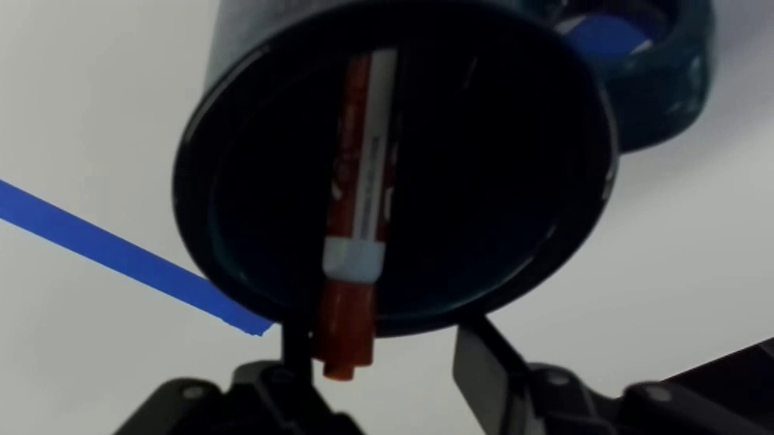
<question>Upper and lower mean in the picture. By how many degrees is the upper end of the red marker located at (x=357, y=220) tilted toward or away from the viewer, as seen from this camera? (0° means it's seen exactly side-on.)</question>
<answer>4 degrees toward</answer>
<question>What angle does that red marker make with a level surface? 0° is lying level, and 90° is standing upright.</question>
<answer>39 degrees</answer>
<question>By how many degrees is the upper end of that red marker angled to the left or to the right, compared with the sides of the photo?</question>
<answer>6 degrees right</answer>
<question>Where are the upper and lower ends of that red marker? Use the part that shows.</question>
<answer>(x=375, y=48) and (x=340, y=380)</answer>
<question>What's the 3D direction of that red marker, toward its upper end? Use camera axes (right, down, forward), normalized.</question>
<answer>x=0.10, y=-0.99, z=-0.05</answer>
